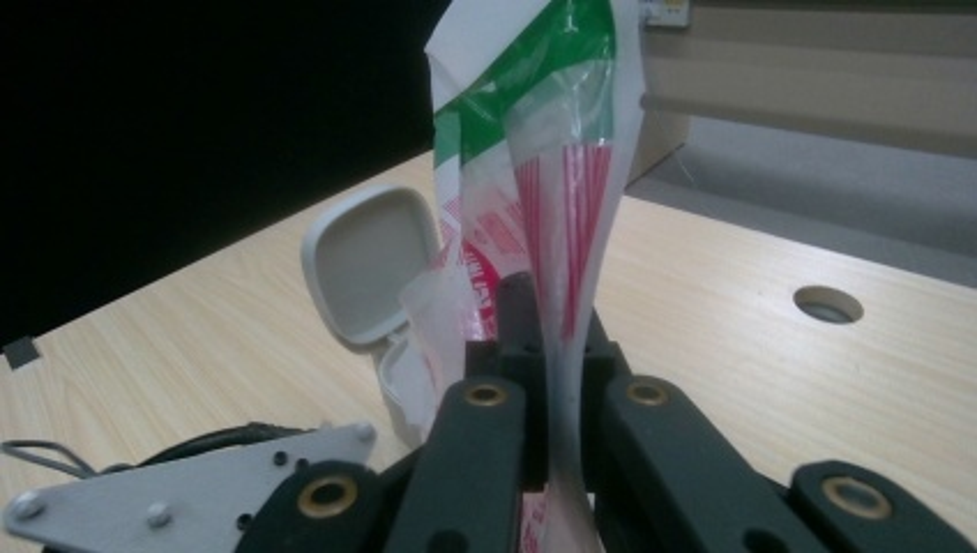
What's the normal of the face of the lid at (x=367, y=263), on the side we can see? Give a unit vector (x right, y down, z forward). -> [0.79, 0.31, -0.53]
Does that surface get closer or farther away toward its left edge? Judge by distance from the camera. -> closer
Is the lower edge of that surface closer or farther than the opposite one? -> farther
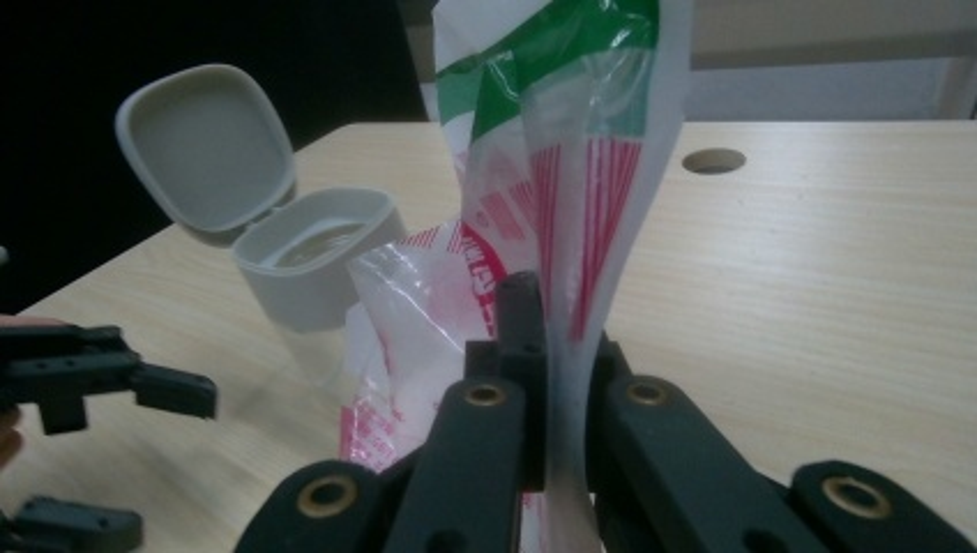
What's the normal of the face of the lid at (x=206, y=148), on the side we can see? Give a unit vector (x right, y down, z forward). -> [0.85, 0.14, -0.51]
